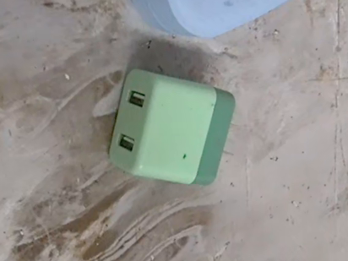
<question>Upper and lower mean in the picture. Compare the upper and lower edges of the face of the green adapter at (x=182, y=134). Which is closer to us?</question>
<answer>The upper edge</answer>
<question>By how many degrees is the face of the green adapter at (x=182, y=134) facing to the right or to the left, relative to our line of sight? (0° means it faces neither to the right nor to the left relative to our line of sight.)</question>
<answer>35° to the right</answer>
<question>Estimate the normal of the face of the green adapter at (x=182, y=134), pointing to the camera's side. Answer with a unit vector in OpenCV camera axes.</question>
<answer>(0.54, 0.23, -0.81)</answer>
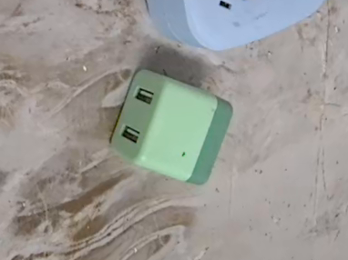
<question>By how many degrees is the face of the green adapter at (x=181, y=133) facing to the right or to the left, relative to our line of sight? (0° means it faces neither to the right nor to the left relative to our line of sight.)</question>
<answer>37° to the right</answer>
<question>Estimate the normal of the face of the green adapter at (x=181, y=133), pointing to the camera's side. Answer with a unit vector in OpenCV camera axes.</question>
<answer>(0.57, 0.27, -0.78)</answer>
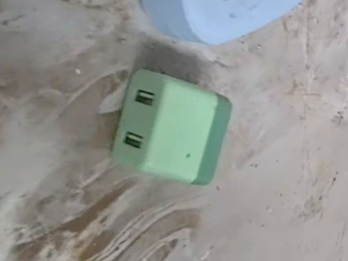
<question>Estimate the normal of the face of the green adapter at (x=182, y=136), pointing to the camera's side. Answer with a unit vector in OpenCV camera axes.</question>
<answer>(0.62, 0.21, -0.75)</answer>
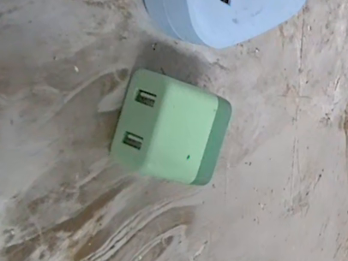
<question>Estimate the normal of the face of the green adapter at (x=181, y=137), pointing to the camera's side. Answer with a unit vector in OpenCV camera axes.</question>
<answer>(0.64, 0.24, -0.73)</answer>
